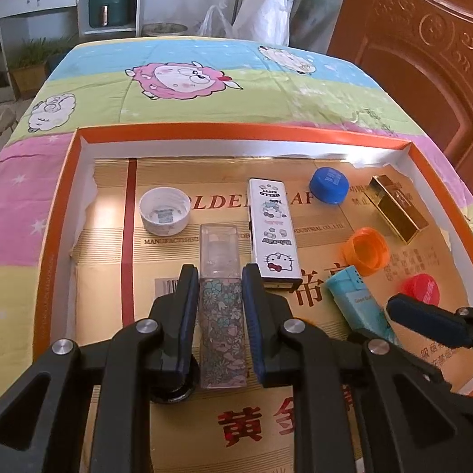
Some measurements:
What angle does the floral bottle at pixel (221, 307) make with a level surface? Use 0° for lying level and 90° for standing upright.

6 degrees.

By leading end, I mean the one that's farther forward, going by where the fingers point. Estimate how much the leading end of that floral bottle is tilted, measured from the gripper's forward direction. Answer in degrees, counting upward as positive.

39

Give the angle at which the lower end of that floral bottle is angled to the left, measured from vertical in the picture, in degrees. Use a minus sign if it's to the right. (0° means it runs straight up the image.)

-2

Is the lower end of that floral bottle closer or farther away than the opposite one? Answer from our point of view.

Closer.

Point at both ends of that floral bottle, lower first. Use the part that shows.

(223, 389) and (219, 224)

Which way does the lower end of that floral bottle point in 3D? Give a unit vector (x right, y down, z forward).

[0.05, 0.88, -0.47]

